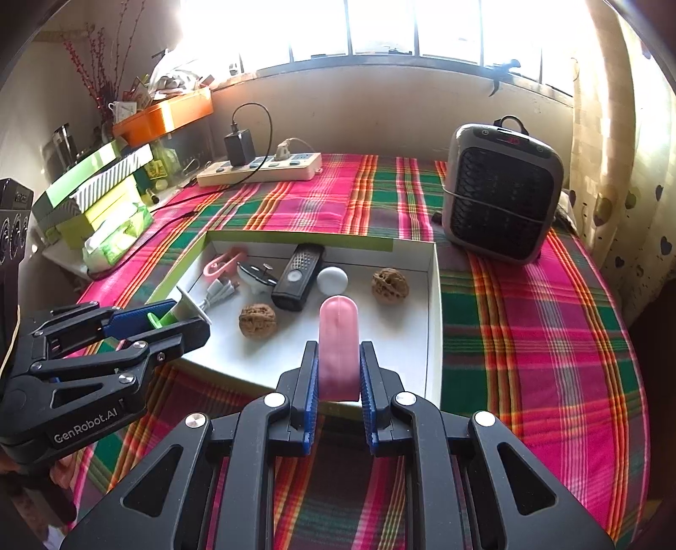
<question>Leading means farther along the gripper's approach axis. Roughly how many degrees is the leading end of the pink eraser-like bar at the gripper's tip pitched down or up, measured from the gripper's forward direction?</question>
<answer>up by 47 degrees</answer>
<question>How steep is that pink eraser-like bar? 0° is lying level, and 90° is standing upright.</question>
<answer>16 degrees</answer>
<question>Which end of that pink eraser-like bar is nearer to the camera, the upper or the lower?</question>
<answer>the lower end</answer>
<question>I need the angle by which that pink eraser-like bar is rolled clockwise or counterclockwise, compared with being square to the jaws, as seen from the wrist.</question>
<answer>clockwise by 1 degree</answer>
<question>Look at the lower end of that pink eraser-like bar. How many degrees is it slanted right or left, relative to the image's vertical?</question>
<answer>left by 1 degree</answer>
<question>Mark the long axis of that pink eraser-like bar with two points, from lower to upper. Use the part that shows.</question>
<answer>(338,400) and (340,295)</answer>
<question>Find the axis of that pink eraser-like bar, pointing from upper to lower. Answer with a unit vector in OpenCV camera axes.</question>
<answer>[-0.02, 0.87, -0.50]</answer>
